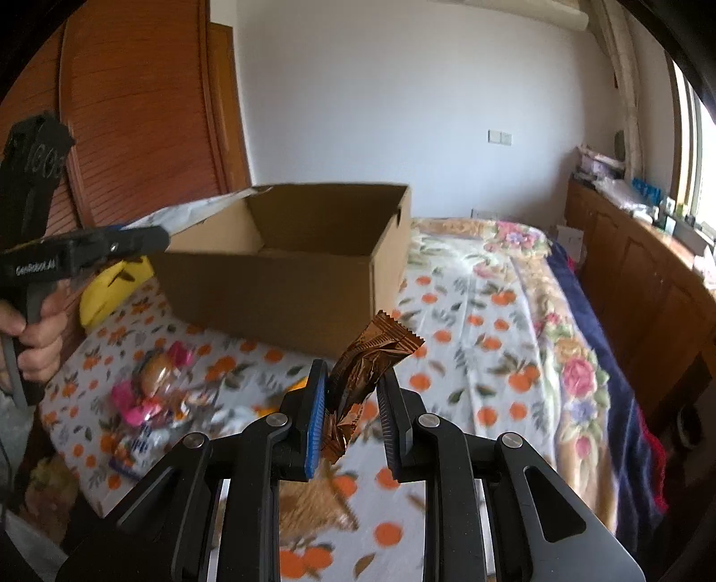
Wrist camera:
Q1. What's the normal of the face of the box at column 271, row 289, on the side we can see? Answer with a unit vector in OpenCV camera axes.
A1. (-0.27, 0.61, -0.75)

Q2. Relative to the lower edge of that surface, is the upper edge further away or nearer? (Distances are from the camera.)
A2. Nearer

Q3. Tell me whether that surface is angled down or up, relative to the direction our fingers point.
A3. Down

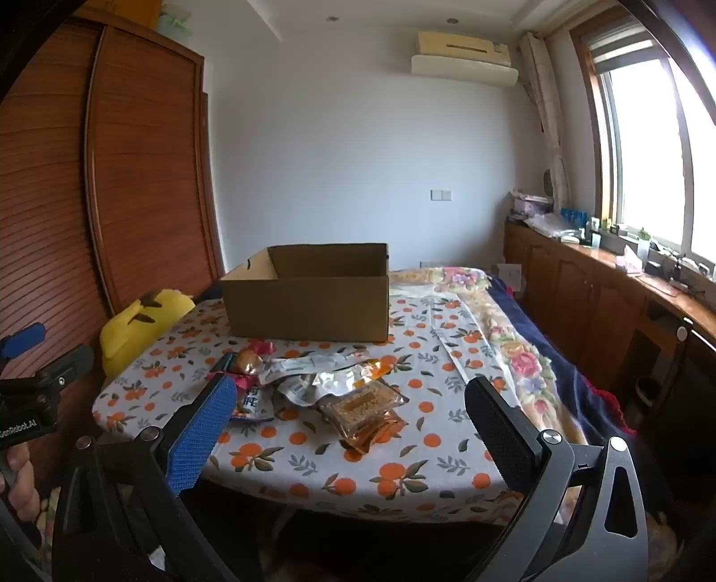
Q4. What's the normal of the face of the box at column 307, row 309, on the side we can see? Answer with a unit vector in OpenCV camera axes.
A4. (-0.08, 0.43, -0.90)

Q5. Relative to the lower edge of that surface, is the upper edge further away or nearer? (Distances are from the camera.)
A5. Nearer

